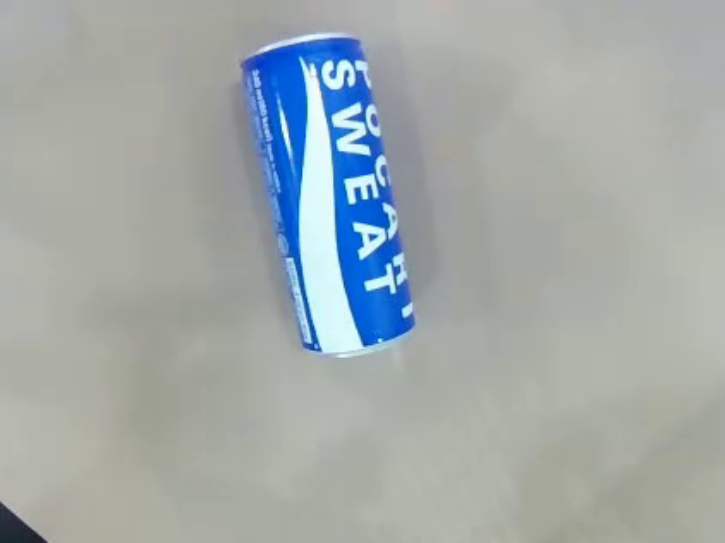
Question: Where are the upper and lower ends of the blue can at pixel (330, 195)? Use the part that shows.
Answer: (298, 37) and (362, 353)

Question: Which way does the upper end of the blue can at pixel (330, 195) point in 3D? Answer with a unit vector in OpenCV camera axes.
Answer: x=-0.19, y=-0.97, z=-0.13

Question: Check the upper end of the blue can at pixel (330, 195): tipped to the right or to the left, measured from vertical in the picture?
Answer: to the left

